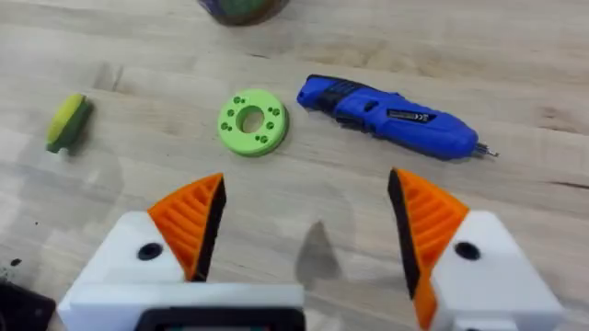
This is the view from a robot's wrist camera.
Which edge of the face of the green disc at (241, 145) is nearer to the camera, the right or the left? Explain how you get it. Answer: Normal (right, down, forward): (-0.21, -0.27, -0.94)
Result: The right edge.
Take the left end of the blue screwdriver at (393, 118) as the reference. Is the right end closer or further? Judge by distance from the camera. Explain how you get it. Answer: Ends: right (496, 157); left (302, 83)
Axis, left to right (right, down, forward): (0.85, 0.41, -0.34)
Result: Closer.
